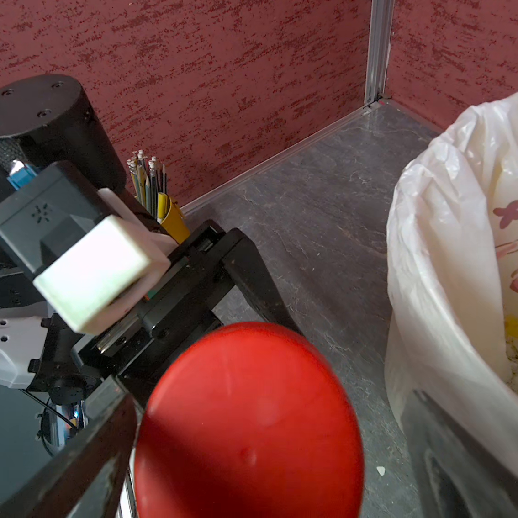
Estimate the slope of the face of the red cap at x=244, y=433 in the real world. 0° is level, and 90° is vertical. 29°
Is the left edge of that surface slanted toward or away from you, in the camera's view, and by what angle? 4° away from me
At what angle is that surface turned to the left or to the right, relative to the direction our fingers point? 0°
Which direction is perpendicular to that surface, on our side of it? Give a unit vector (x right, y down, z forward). [-0.03, -0.10, -0.99]
